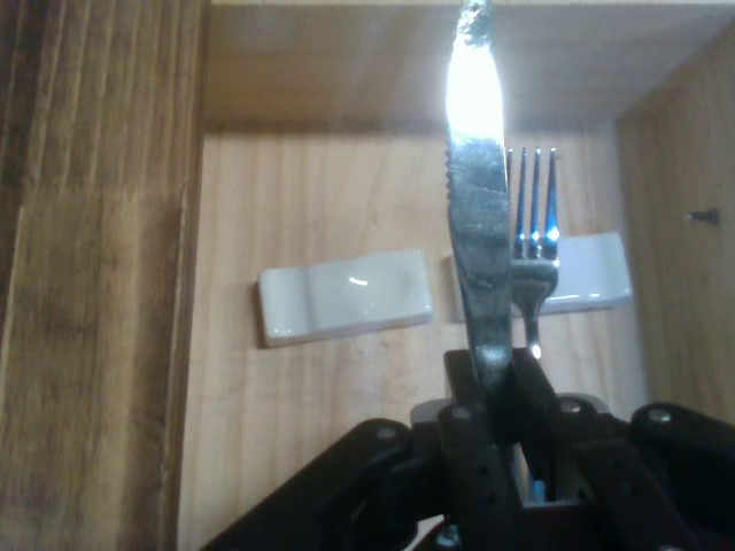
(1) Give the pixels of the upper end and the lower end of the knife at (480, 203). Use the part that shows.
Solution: (467, 0) and (493, 394)
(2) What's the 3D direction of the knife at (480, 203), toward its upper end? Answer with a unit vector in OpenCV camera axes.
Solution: [-0.08, -0.99, -0.10]
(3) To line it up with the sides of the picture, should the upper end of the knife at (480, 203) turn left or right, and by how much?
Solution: turn it 4 degrees right
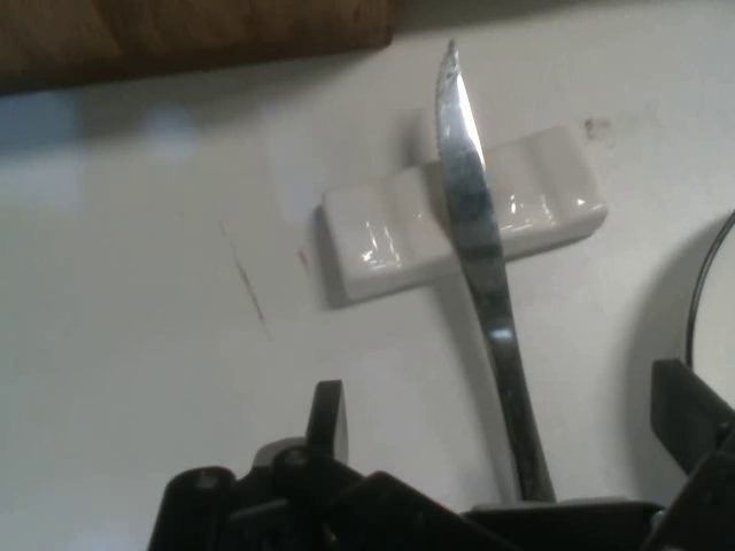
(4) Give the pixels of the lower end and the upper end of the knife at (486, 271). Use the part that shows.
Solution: (538, 503) and (436, 45)
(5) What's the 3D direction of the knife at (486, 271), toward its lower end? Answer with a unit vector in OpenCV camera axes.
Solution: [0.20, 0.98, -0.08]
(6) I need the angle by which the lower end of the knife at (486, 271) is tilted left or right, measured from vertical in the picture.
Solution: 13 degrees right
